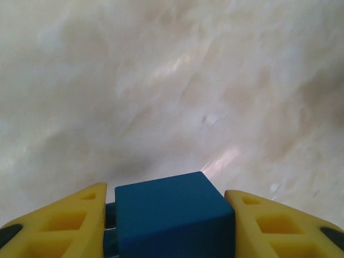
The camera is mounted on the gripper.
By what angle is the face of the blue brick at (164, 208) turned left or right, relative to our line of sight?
5° left.
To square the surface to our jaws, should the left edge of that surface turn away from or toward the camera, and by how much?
Turn it 3° toward the camera.
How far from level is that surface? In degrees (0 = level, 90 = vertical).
78°.
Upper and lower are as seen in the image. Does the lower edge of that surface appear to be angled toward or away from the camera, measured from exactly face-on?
Toward the camera.
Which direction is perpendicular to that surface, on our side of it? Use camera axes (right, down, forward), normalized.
(-0.04, -0.93, -0.36)
